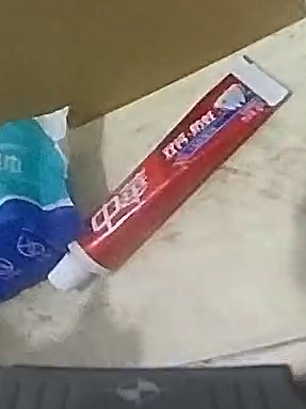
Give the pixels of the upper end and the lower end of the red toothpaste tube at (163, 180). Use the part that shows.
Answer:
(266, 69) and (57, 288)
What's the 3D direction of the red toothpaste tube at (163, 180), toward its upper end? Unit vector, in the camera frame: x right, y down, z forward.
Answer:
(0.68, -0.71, -0.17)
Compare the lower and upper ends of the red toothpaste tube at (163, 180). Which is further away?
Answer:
Lower
